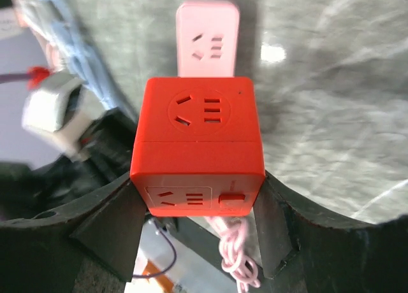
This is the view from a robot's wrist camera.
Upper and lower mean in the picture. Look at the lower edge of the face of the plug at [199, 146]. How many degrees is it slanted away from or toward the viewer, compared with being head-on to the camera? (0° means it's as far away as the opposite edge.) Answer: Toward by 28°.
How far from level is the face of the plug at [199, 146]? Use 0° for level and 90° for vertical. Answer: 76°.
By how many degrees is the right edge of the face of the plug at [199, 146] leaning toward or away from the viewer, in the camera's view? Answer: Toward by 2°.
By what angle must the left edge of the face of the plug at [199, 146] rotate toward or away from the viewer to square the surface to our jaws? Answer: 0°.
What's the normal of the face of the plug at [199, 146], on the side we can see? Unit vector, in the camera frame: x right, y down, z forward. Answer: x=-0.02, y=-0.47, z=-0.88
